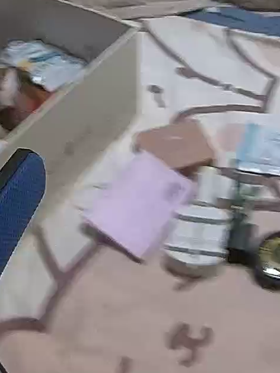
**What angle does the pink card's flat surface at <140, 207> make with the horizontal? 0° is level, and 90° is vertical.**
19 deg

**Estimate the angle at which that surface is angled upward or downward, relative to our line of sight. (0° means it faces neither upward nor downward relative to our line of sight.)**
21 deg upward

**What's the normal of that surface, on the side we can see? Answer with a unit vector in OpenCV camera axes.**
[0.15, -0.41, -0.90]

